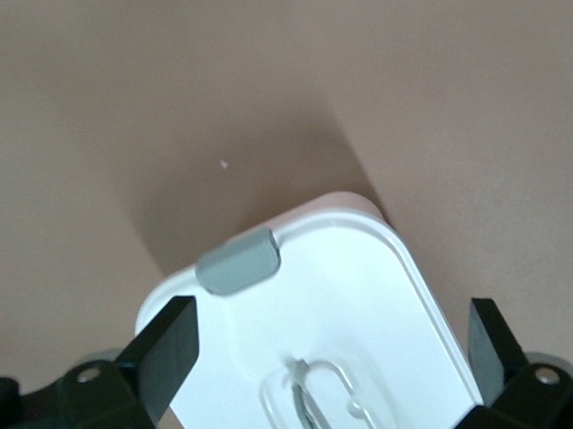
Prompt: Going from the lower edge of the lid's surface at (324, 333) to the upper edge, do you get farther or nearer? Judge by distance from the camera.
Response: Nearer

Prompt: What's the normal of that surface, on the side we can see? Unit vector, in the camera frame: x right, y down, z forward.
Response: (-0.16, 0.37, -0.91)

